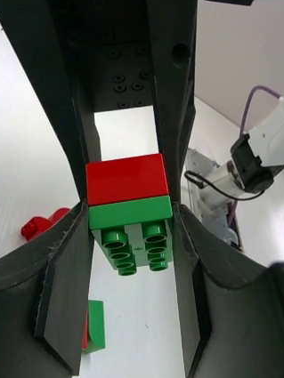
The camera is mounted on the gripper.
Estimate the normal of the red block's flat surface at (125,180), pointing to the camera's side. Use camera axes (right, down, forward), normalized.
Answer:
[-0.08, -0.46, -0.88]
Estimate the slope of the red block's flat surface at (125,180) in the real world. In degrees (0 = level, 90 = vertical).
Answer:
44°
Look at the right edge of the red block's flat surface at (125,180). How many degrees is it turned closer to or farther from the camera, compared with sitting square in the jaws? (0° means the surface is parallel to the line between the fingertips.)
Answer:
3° closer to the camera
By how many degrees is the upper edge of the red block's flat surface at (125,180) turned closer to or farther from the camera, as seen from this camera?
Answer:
29° farther from the camera
